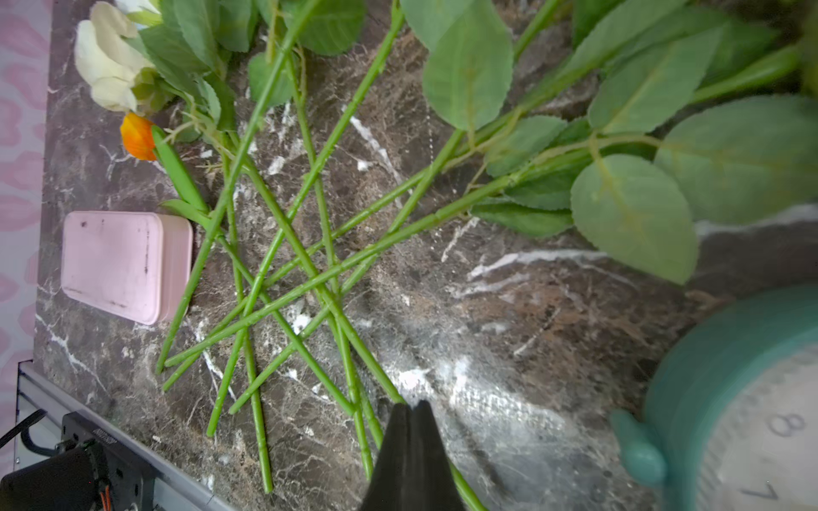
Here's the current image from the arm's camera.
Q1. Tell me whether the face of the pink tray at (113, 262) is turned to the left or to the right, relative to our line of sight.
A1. to the left

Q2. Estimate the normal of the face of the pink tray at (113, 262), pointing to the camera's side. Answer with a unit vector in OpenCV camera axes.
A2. [-0.41, -0.03, -0.91]

